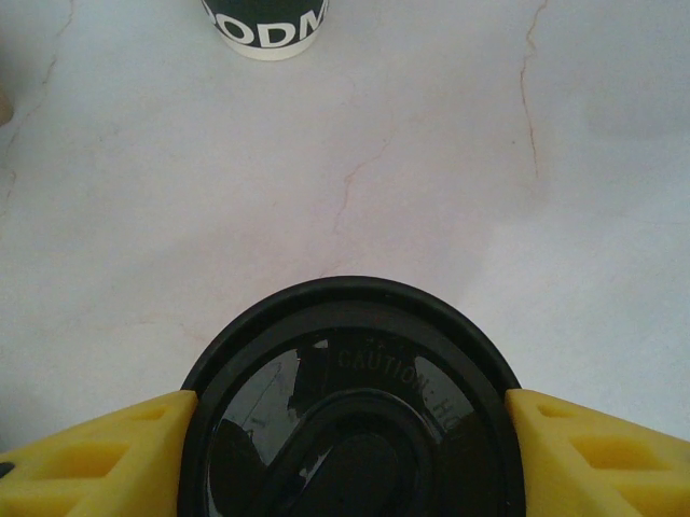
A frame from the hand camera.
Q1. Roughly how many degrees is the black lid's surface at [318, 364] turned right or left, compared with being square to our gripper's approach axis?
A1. 0 degrees.

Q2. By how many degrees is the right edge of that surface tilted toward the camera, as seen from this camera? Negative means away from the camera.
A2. 4

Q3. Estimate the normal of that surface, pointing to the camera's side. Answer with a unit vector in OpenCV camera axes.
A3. x=-0.02, y=-0.30, z=-0.95

